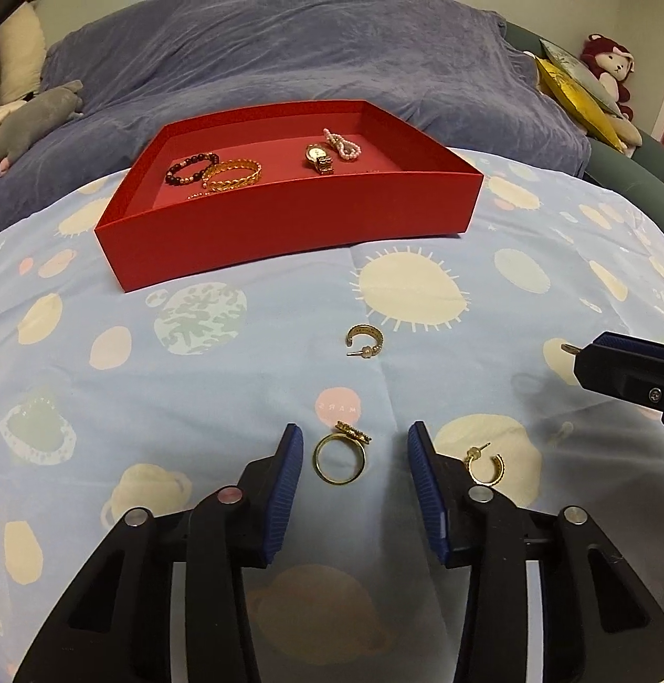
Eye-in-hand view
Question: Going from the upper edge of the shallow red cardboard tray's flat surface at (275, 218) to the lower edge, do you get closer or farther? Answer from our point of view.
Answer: farther

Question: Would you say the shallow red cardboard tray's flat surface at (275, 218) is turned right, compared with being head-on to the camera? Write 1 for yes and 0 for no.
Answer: 1

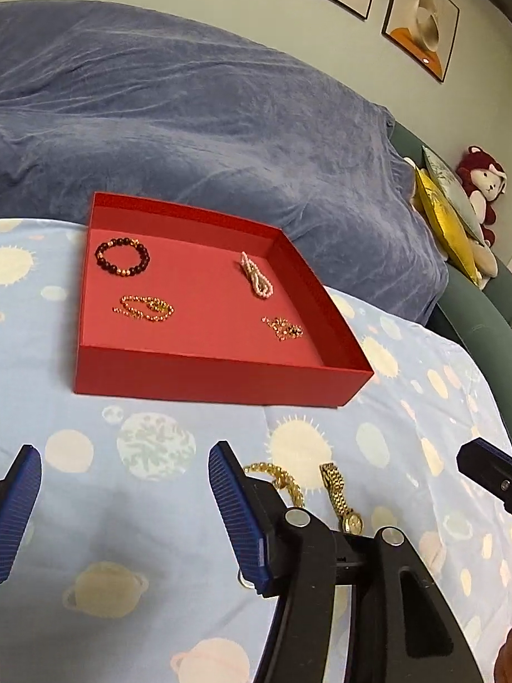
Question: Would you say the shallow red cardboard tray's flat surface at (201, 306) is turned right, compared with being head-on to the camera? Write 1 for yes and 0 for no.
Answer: 1

